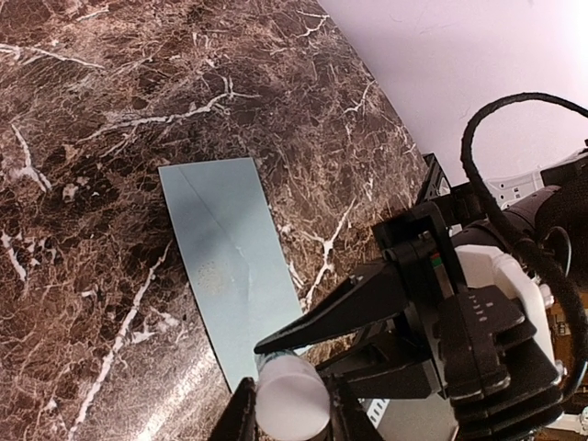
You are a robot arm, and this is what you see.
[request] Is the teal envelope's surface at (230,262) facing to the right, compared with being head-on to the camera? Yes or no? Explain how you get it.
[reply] Normal (right, down, forward): x=0.65, y=-0.24, z=-0.72
Result: yes
